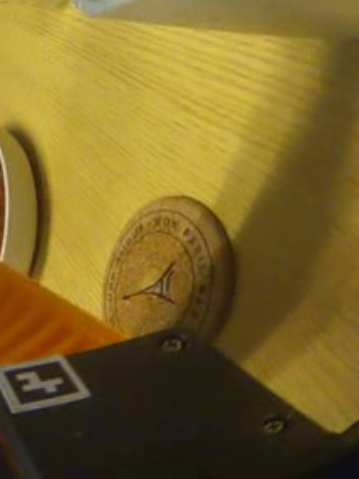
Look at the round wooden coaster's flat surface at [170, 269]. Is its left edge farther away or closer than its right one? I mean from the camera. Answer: farther away
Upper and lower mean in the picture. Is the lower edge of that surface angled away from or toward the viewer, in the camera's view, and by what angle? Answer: away from the viewer by 5 deg
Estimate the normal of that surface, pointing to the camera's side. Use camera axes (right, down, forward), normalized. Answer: x=-0.79, y=0.04, z=-0.61
